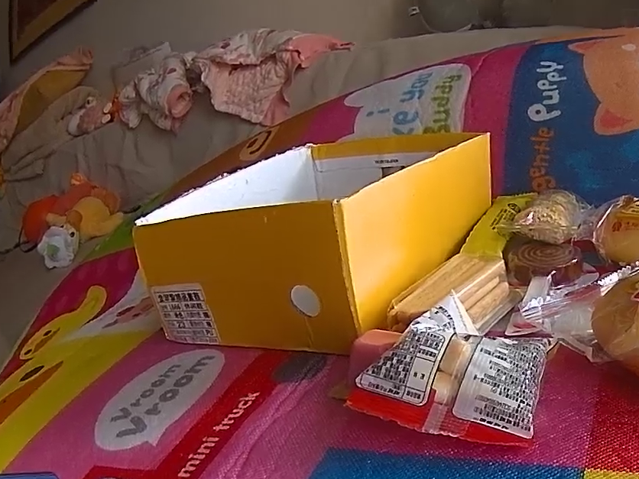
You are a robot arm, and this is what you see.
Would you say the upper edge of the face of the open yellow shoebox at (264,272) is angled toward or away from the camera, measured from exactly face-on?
toward the camera
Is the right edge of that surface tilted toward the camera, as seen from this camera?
yes
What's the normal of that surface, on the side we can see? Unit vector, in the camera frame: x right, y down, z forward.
x=-0.55, y=0.36, z=-0.75
